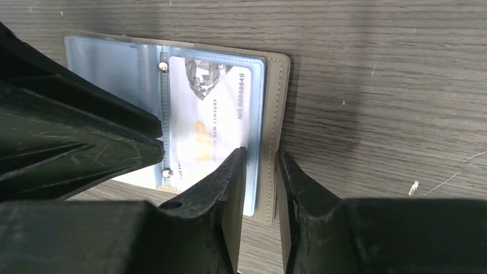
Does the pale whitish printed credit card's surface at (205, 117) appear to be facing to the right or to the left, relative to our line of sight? Left
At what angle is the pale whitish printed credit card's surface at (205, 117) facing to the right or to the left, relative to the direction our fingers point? Left by 26°
